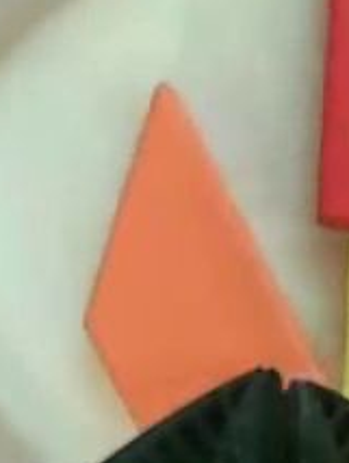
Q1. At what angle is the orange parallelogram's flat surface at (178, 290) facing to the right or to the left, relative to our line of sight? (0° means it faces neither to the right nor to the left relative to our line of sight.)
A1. Left by 12°

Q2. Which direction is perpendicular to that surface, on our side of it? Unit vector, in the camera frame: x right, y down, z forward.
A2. x=-0.22, y=-0.01, z=-0.98

